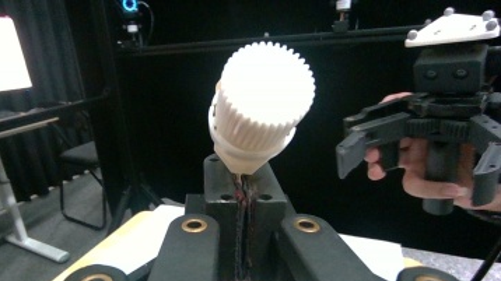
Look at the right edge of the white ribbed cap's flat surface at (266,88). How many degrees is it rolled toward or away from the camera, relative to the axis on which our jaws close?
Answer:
toward by 2 deg
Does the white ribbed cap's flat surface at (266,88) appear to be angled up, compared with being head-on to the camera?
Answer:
yes
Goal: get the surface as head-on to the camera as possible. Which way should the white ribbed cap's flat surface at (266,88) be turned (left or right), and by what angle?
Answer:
turn it left by 10 deg
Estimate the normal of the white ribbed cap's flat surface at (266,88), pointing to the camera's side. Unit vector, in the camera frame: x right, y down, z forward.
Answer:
x=0.12, y=-0.23, z=-0.97
